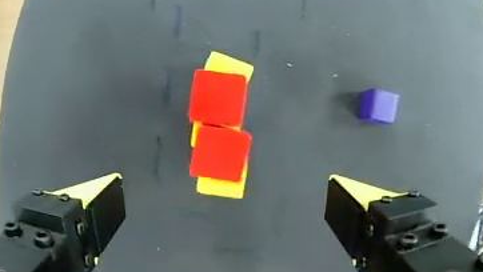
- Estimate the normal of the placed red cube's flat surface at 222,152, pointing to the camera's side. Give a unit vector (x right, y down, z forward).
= x=0.13, y=0.12, z=-0.98
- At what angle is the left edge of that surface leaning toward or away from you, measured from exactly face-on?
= 4 degrees toward me.
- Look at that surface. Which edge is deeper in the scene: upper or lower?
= The lower edge.
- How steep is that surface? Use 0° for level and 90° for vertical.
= 5 degrees.
